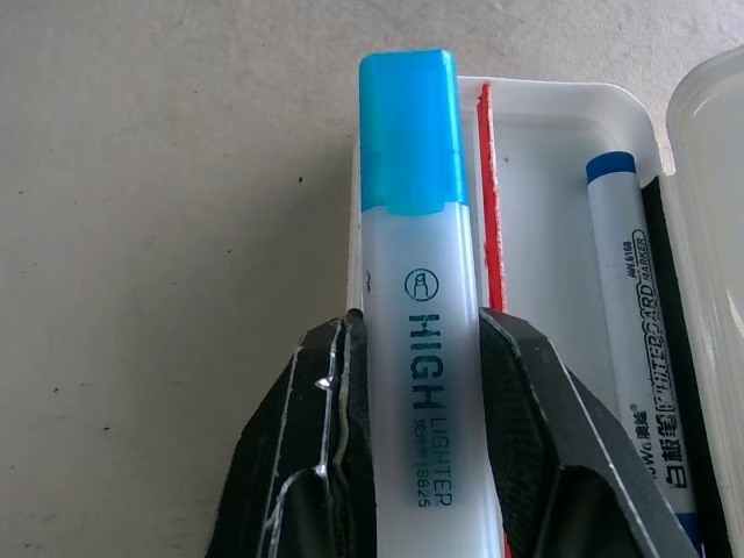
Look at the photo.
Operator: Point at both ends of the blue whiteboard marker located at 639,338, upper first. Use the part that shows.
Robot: 603,153 and 681,555
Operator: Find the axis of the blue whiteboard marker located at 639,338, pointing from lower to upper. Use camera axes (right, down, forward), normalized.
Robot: (-0.01, -0.95, 0.31)
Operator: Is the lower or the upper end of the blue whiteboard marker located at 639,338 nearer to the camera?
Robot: Lower
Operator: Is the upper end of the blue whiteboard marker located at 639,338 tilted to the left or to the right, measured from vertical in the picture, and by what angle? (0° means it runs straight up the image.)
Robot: 11 degrees left
